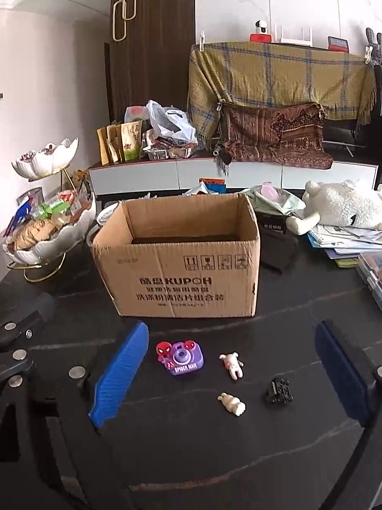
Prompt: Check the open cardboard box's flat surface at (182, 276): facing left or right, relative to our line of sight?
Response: Left.

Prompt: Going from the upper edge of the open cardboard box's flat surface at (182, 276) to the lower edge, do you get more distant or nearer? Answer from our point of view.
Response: More distant.

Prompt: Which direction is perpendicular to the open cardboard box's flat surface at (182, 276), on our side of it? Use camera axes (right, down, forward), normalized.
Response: [-0.11, 0.62, -0.78]

